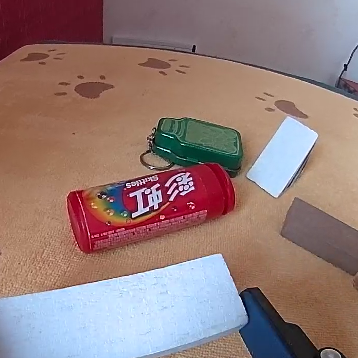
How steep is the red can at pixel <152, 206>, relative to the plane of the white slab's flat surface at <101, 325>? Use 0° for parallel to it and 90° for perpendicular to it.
3 degrees.

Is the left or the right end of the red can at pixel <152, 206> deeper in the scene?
Right.

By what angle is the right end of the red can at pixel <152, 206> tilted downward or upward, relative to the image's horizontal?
Up by 15 degrees.

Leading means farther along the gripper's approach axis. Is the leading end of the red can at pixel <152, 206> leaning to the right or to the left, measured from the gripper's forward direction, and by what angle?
Right by 71 degrees.

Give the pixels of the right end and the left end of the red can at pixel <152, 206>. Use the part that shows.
<232, 184> and <71, 228>

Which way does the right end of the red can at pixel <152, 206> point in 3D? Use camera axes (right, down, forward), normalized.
x=0.86, y=-0.21, z=0.47

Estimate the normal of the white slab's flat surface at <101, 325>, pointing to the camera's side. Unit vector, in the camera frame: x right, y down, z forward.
x=0.17, y=-0.66, z=-0.73

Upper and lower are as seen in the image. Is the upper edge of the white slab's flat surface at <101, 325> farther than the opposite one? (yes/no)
Yes.

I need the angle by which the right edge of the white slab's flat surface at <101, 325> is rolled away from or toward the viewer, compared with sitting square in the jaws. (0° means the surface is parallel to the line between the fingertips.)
0 degrees.

